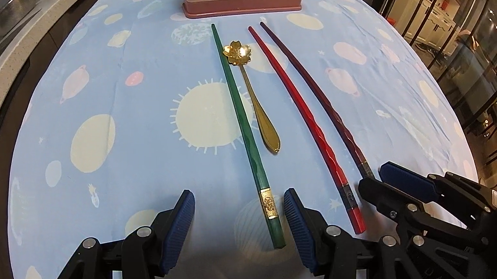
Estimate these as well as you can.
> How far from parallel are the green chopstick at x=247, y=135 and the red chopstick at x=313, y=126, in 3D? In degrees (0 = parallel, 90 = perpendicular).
4 degrees
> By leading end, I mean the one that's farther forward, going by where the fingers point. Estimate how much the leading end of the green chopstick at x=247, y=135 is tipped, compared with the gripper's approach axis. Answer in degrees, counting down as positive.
-48
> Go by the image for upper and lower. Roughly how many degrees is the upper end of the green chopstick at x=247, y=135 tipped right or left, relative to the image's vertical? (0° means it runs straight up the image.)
Left by 17 degrees
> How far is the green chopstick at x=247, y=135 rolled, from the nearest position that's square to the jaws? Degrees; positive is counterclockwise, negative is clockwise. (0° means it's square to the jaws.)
18
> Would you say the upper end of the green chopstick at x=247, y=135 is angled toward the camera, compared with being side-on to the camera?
Nope
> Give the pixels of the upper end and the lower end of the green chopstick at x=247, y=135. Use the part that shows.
x=212, y=24 and x=280, y=248
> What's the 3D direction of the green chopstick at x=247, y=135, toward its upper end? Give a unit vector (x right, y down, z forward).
(-0.26, -0.87, 0.43)
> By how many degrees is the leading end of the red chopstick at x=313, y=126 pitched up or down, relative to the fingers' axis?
Up by 48 degrees
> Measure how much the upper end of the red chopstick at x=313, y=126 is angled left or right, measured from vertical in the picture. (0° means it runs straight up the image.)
Left by 29 degrees
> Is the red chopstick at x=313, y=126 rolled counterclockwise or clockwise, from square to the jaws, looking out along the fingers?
Counterclockwise
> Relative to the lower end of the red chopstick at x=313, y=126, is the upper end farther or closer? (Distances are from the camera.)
Farther
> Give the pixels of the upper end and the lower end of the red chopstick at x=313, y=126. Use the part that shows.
x=248, y=27 and x=361, y=233
